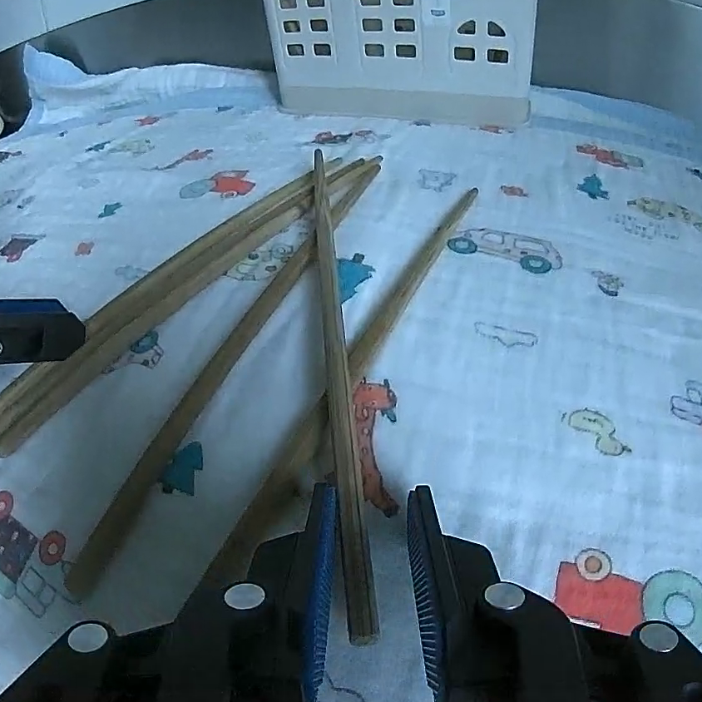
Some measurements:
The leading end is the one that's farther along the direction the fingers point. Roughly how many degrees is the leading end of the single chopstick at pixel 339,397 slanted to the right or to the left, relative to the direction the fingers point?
7° left
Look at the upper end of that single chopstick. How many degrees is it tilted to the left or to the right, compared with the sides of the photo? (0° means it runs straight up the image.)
6° left
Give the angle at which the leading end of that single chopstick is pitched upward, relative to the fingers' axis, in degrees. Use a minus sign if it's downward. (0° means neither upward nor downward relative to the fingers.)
34
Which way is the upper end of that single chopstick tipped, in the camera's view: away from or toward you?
away
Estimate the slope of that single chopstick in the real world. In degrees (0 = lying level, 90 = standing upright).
2°
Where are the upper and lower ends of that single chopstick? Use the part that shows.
317,150 and 366,644
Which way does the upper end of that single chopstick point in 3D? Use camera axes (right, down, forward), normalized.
(-0.09, -0.72, 0.69)
